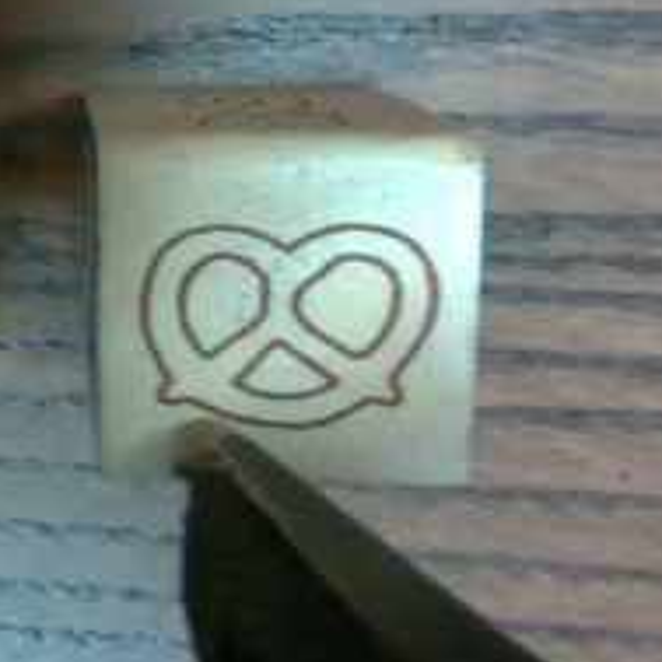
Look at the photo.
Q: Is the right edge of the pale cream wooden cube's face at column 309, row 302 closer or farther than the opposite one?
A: Farther.
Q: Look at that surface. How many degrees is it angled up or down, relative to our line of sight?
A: Down by 18°.
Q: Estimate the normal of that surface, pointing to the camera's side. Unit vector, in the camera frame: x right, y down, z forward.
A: x=0.21, y=0.32, z=-0.92
